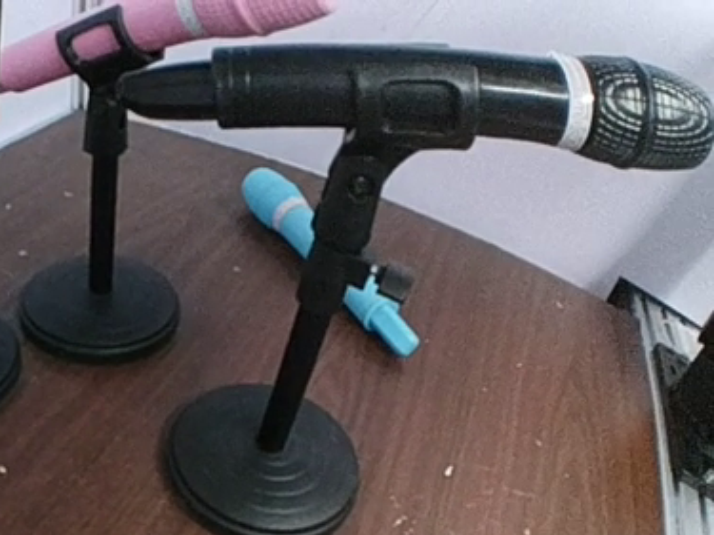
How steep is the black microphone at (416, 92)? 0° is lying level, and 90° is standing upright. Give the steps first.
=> Ends: right (713, 141); left (122, 96)
Axis, left to right (right, down, forward): x=1.00, y=0.03, z=0.08
Up: x=0.28, y=-0.83, z=-0.48
Result: 12°
